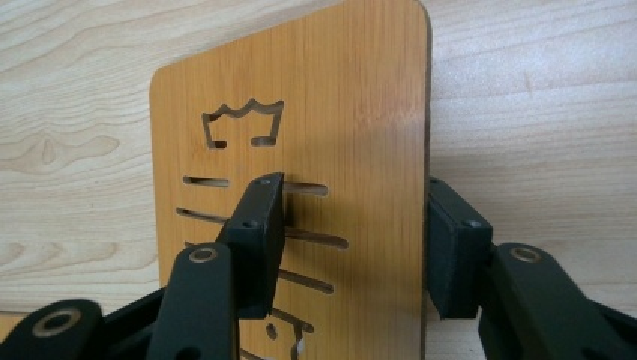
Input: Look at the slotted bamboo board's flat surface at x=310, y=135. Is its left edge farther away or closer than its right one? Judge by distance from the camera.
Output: farther away
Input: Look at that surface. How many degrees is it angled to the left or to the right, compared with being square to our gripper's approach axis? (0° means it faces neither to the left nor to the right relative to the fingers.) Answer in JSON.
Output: {"direction": "left", "degrees": 35}
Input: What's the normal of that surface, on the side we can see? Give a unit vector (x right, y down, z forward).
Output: x=-0.56, y=0.07, z=-0.83
